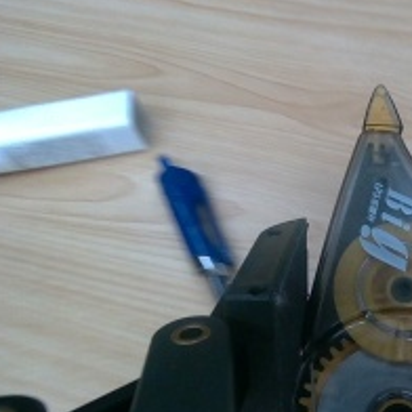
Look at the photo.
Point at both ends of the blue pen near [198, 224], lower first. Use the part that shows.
[227, 291] and [167, 155]
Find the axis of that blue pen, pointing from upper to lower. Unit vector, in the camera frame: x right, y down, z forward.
[0.33, 0.76, -0.56]
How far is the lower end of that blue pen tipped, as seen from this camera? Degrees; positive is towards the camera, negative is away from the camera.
33
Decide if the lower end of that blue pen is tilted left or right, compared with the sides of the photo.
Right.
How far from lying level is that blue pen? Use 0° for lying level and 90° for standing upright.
1 degree.
